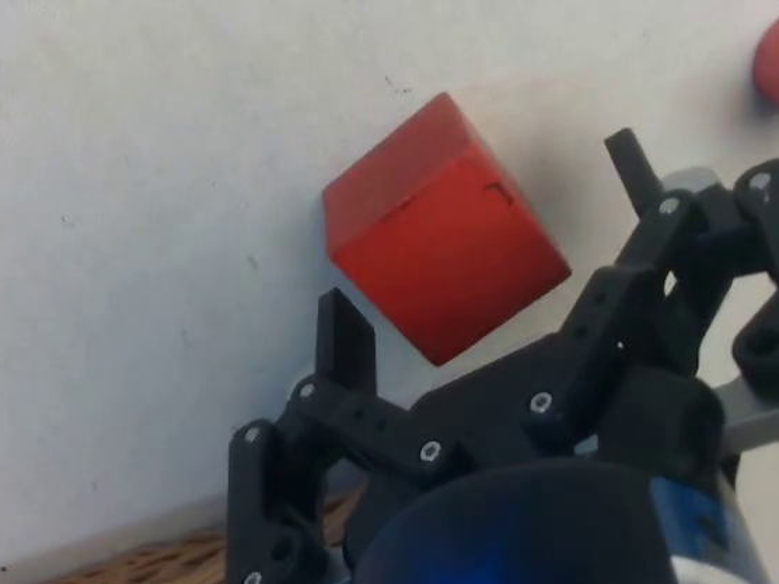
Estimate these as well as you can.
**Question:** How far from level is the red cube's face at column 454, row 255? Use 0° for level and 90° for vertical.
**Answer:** 2 deg

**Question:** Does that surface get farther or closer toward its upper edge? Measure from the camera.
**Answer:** closer

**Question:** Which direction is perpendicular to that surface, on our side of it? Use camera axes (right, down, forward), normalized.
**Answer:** [0.07, 0.47, -0.88]

